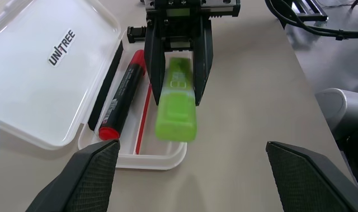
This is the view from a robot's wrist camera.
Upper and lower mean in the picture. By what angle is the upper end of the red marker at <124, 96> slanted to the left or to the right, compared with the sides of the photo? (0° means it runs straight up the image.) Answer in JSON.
{"direction": "right", "degrees": 23}
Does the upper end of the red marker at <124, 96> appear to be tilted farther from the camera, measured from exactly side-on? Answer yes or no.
Yes.
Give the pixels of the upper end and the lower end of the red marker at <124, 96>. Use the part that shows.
<143, 50> and <105, 141>
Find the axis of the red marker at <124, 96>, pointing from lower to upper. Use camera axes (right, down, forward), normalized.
[0.14, -0.72, 0.68]
